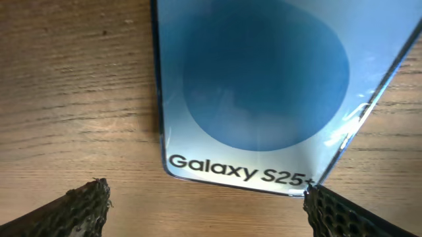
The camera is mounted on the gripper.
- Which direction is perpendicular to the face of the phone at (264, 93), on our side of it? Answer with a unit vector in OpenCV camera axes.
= [-0.10, 0.53, -0.84]
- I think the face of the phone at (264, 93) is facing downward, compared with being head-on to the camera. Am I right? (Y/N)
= Y
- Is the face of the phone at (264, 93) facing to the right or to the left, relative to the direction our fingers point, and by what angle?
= Left by 5 degrees.
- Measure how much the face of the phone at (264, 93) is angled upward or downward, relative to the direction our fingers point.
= Down by 7 degrees.
